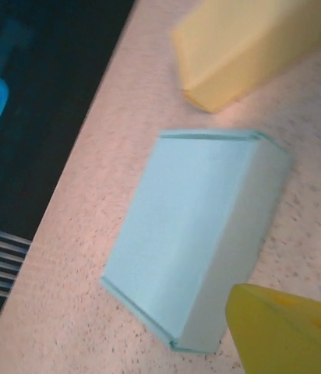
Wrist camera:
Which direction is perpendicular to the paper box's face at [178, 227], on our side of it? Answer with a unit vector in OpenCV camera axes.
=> [-0.68, -0.33, -0.65]
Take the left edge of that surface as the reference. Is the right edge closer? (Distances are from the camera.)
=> Yes
